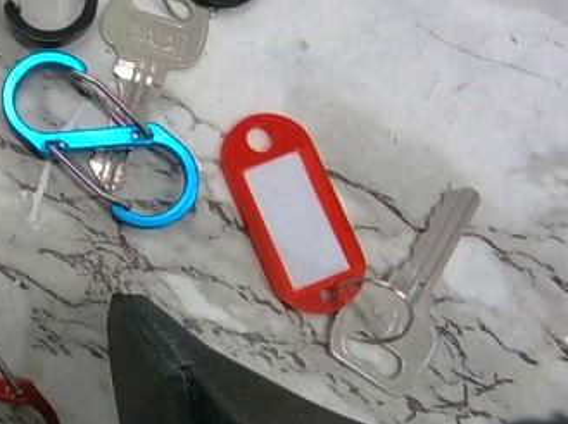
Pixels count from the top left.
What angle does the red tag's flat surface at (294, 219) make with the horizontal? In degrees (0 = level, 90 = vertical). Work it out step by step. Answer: Normal (right, down, forward): x=0.34, y=-0.15, z=-0.93
Up: x=0.39, y=-0.13, z=-0.91
Result: 3 degrees.
